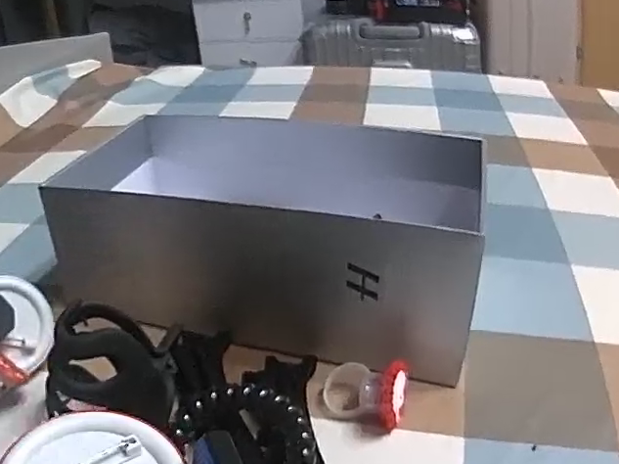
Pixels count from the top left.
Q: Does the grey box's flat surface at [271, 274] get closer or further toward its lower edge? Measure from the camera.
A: Further.
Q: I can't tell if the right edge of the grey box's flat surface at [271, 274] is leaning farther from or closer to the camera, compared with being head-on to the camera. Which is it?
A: Closer.
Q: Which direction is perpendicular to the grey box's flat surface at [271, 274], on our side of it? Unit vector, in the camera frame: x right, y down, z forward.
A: x=-0.27, y=0.45, z=-0.85
